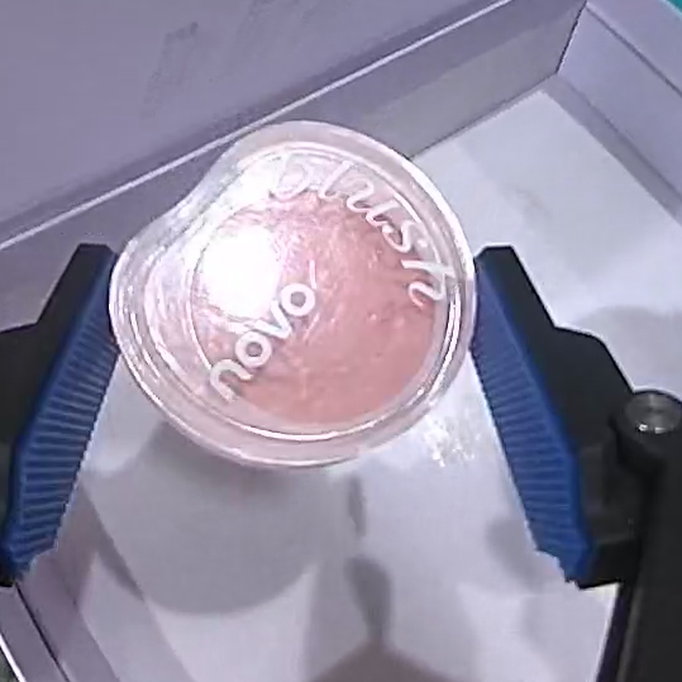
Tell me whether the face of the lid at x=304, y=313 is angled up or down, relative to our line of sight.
up
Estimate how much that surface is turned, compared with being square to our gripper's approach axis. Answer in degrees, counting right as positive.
6
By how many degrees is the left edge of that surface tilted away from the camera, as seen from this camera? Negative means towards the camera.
-5
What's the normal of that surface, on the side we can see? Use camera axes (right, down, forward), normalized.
x=0.14, y=-0.16, z=-0.98
